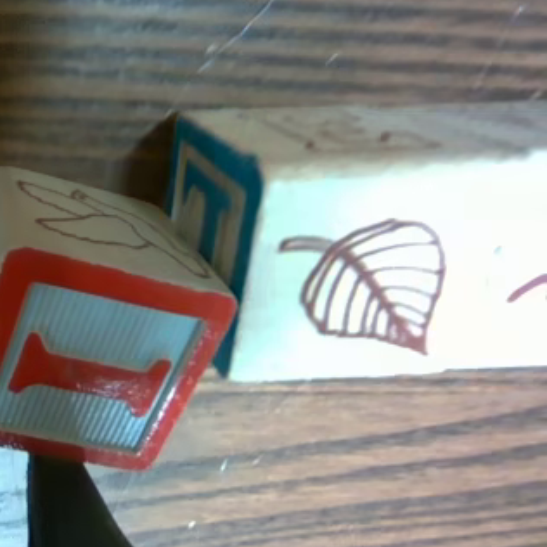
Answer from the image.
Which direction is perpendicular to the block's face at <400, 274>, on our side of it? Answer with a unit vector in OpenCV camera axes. (0.45, 0.42, -0.79)
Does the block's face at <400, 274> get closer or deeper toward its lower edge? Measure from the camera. Deeper.
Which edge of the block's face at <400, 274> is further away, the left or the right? The right edge.
